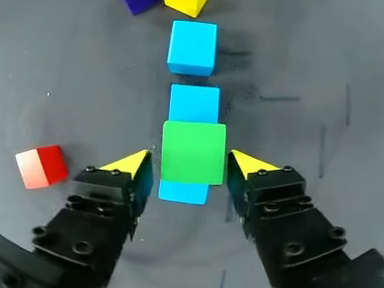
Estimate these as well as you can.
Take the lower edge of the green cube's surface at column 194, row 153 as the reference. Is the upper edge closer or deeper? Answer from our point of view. Closer
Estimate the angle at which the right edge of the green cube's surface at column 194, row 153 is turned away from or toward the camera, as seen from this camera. 1° away from the camera
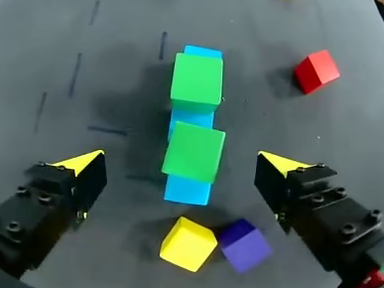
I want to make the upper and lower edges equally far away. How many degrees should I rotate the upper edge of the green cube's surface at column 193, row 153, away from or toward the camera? Turn it 3° toward the camera
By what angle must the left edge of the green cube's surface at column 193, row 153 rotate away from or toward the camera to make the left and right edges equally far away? Turn it 4° away from the camera
